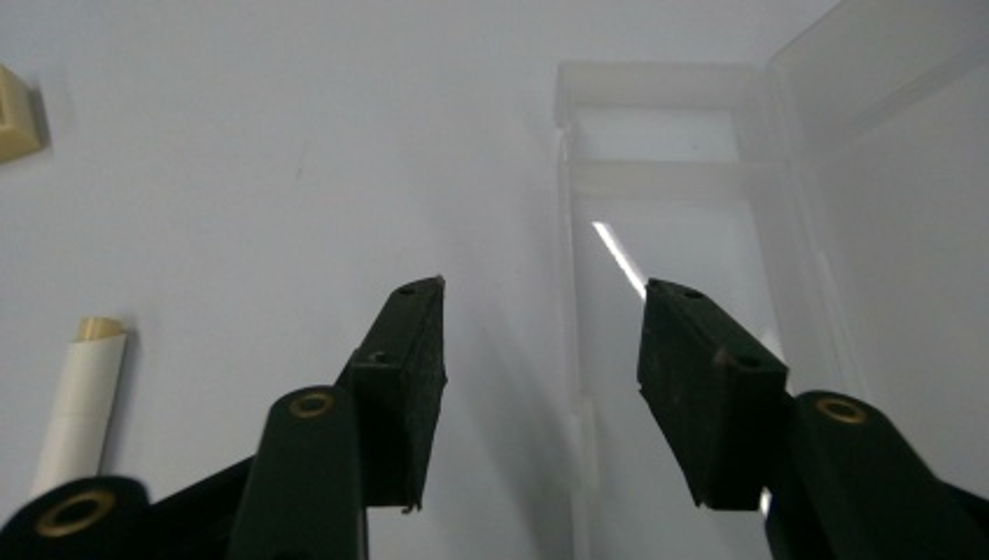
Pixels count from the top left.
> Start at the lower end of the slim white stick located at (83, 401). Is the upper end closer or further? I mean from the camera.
further
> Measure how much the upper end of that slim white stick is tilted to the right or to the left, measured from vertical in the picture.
right by 14°
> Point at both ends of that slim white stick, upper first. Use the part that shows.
(104, 319) and (60, 492)
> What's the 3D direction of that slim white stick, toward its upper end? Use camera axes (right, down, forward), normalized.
(-0.05, -0.92, 0.38)
